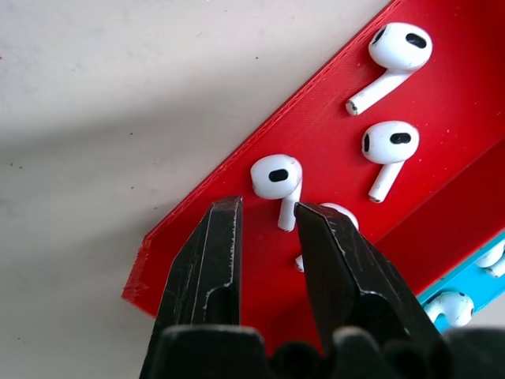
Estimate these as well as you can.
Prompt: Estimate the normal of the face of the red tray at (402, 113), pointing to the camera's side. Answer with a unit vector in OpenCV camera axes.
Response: [0.17, 0.38, -0.91]

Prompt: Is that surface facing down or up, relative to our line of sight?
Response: down

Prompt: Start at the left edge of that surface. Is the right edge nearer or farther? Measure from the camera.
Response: farther

